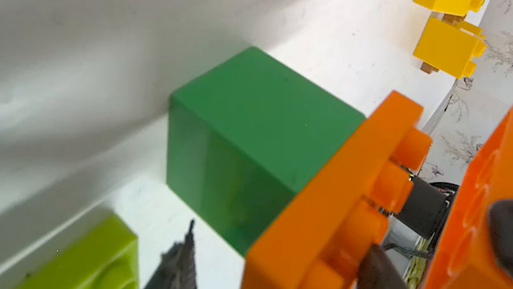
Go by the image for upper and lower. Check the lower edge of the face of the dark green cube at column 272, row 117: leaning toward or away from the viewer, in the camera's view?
toward the viewer
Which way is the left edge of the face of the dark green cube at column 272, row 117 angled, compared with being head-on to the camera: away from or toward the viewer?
toward the viewer
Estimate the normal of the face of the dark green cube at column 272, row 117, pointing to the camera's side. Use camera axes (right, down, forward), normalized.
[0.20, -0.62, -0.76]
